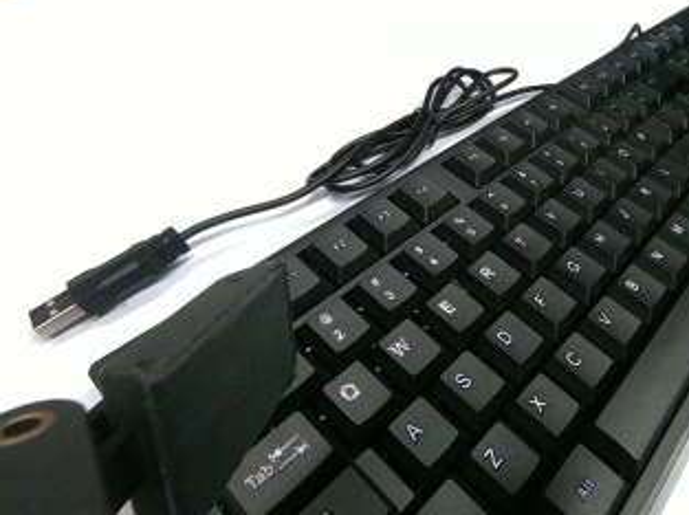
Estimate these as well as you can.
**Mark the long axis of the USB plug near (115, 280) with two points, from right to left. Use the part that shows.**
(183, 238) and (33, 328)

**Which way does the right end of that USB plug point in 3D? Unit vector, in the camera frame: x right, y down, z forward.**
[0.76, -0.59, 0.27]

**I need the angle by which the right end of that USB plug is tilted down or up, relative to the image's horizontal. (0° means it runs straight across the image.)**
31° up.

